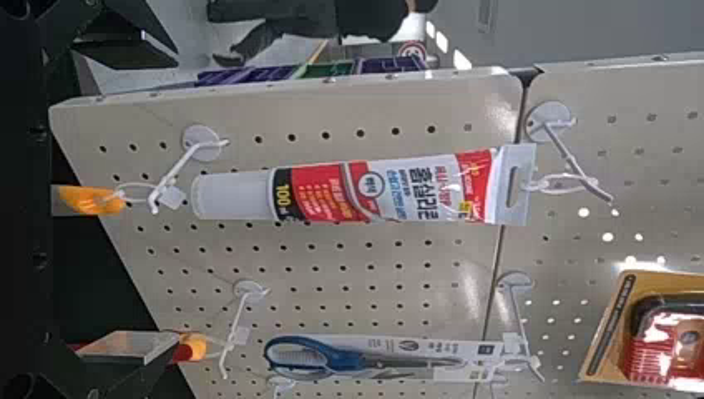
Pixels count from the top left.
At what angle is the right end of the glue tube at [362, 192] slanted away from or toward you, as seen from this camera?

4° toward me

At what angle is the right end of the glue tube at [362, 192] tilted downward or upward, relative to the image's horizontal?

3° upward

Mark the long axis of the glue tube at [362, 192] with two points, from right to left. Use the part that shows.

[536, 184] and [191, 200]

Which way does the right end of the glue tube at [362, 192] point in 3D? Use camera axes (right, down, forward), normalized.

x=1.00, y=-0.04, z=-0.08

